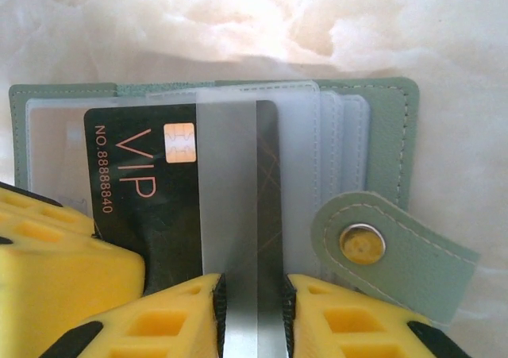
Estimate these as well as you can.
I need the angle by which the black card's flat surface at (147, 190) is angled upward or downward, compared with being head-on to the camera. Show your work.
Normal (right, down, forward): (-0.25, 0.14, -0.96)
Result: Down by 12°
